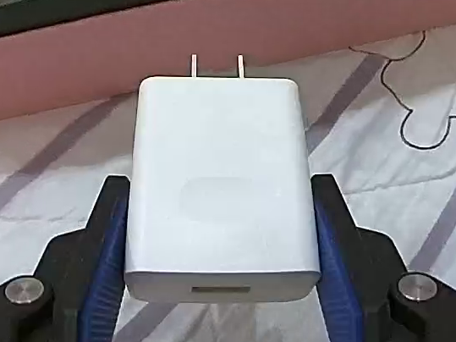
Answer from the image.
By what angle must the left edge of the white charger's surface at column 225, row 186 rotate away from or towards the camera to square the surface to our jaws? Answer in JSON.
{"turn": "towards", "degrees": 2}
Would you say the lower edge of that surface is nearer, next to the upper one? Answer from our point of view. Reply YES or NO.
YES
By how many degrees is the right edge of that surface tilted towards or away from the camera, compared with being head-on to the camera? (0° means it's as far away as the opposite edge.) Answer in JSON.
{"direction": "none", "degrees": 0}
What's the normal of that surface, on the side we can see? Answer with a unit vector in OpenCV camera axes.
(0.00, -0.47, -0.88)
